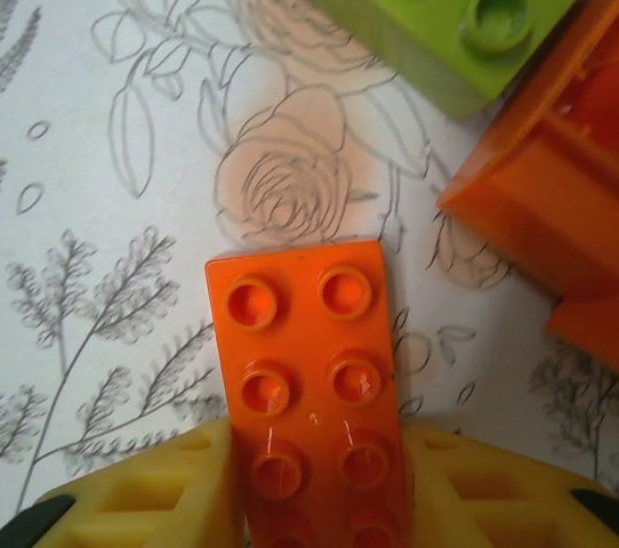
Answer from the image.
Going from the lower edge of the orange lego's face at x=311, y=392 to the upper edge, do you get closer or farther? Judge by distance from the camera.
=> Closer.
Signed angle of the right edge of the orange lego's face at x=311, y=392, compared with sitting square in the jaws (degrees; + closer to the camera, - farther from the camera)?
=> 0
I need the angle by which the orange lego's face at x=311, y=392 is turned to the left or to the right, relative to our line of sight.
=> 0 degrees.
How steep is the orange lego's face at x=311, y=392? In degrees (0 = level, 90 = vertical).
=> 2 degrees.
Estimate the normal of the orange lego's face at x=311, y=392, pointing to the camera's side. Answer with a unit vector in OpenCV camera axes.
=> (-0.01, 0.13, -0.99)
